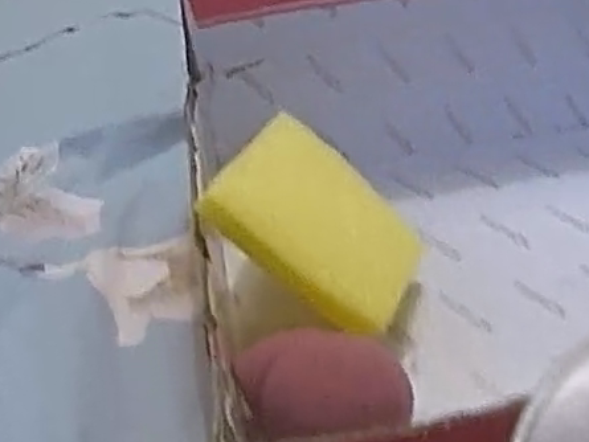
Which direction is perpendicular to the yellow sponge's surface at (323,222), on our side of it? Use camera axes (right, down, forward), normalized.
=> x=0.56, y=-0.54, z=-0.62
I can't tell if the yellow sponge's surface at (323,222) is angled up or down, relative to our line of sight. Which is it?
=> Up
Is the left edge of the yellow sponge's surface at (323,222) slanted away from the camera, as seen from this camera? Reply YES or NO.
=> NO
